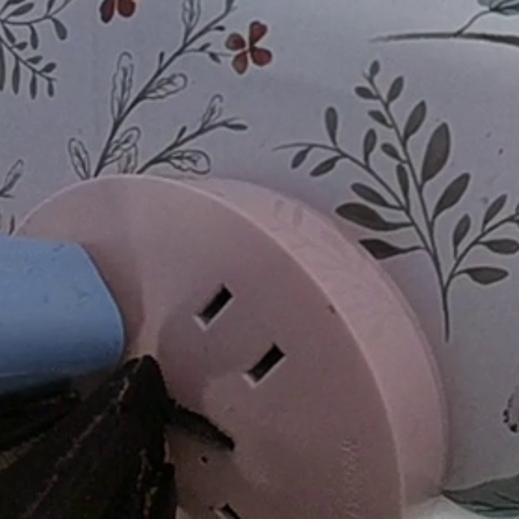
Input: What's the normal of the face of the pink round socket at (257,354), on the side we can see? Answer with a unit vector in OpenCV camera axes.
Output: [-0.47, 0.10, -0.88]
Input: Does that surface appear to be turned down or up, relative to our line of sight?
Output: Down.
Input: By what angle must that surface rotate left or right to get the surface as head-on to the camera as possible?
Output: Turn it right by 29°.
